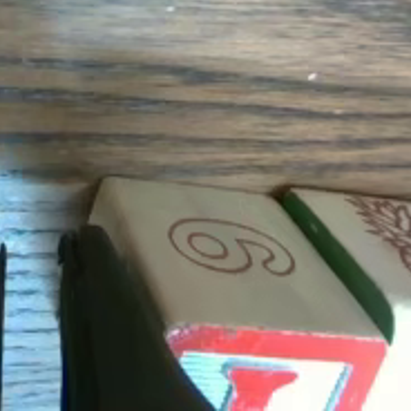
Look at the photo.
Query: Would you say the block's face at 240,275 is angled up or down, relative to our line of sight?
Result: Up.
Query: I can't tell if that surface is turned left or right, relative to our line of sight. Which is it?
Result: Right.
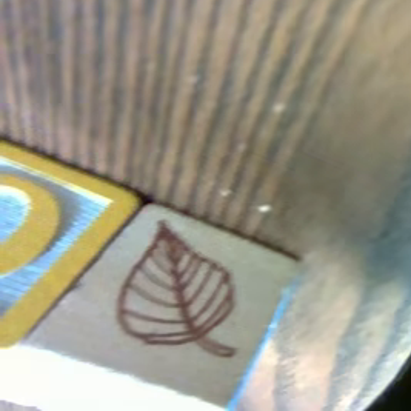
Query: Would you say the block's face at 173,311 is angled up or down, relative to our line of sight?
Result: Up.
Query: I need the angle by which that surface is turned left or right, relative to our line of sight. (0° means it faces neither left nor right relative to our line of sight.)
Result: 0 degrees.
